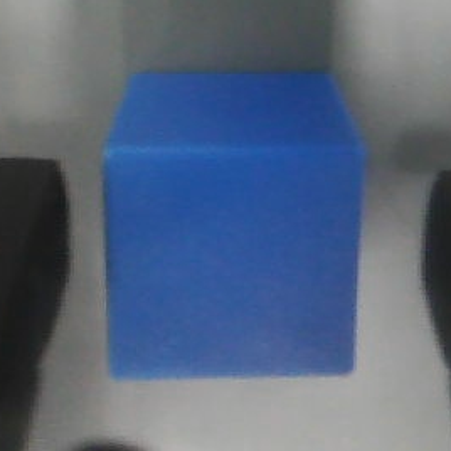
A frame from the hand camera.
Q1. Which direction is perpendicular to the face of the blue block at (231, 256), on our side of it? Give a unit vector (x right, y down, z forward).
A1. x=0.06, y=0.44, z=-0.90

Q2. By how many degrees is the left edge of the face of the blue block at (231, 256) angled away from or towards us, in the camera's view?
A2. Towards by 4 degrees.

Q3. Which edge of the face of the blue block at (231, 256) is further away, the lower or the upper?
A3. Lower.

